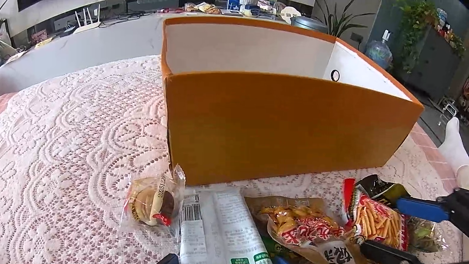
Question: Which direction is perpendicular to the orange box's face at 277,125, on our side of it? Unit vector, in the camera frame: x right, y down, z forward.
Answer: (0.24, 0.64, -0.73)

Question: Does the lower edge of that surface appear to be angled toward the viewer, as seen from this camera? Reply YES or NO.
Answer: NO

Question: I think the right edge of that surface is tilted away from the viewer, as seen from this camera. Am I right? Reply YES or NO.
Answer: YES

